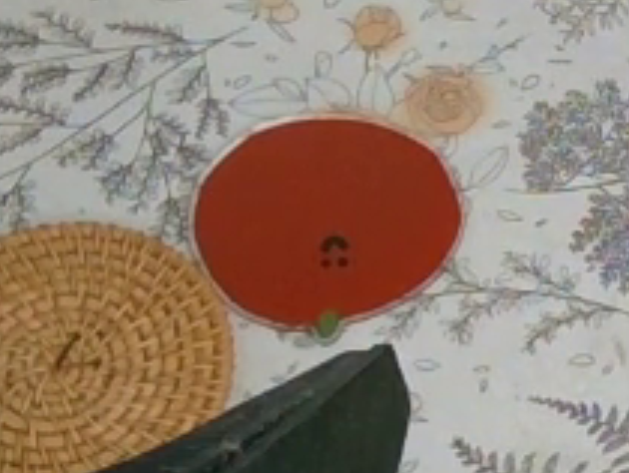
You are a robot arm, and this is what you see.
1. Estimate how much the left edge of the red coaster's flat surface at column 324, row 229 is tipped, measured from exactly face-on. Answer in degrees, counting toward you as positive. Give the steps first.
Normal (right, down, forward): x=-0.04, y=-0.44, z=-0.90
Result: -2
